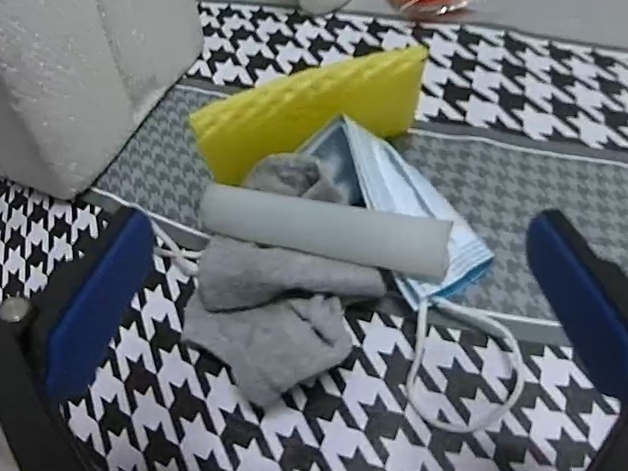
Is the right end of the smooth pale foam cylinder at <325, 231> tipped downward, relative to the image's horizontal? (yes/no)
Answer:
yes
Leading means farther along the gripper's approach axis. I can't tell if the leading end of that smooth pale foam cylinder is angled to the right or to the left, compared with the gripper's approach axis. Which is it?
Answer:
left
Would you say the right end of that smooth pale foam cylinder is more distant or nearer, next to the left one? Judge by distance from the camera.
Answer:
nearer
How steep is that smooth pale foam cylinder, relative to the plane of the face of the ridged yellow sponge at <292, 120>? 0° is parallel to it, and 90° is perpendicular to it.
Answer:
38°
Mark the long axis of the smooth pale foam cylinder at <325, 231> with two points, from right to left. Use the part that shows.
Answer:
<450, 253> and <201, 200>
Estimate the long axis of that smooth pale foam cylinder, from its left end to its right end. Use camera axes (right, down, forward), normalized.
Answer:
x=0.94, y=0.21, z=-0.27
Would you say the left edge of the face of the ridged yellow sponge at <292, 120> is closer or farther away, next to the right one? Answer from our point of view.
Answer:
closer
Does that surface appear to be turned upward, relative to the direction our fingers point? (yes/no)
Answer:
no
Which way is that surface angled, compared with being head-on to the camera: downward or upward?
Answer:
down
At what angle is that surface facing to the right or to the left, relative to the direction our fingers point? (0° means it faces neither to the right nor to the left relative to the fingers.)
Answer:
right by 22°
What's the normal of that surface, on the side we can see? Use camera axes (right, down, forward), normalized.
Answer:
x=0.32, y=0.78, z=-0.54
